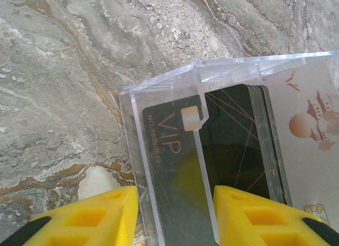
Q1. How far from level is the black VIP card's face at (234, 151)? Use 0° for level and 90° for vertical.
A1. 53 degrees

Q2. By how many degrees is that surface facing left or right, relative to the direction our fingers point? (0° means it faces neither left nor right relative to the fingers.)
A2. left by 21 degrees

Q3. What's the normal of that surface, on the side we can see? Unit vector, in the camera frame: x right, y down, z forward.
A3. (-0.36, 0.07, -0.93)

